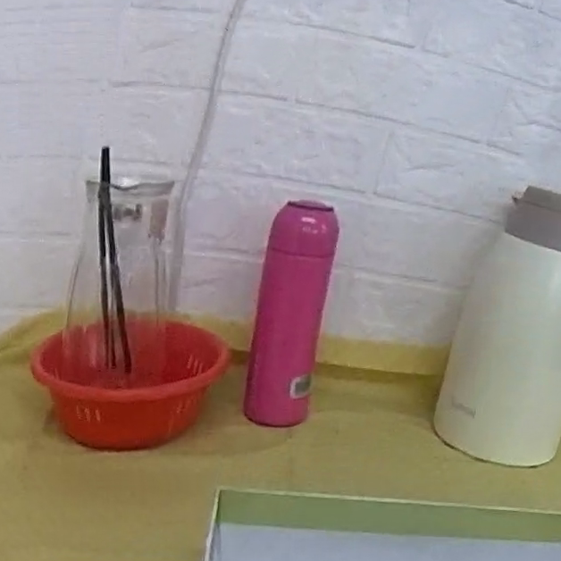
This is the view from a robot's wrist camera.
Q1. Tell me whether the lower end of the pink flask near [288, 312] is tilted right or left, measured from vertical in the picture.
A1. Left

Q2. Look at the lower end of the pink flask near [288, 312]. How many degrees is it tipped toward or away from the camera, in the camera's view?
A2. Away by 14°

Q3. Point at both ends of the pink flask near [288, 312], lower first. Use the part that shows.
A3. [272, 426] and [311, 200]

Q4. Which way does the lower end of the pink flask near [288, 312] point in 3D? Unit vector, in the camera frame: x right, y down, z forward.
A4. (-0.15, 0.97, 0.19)

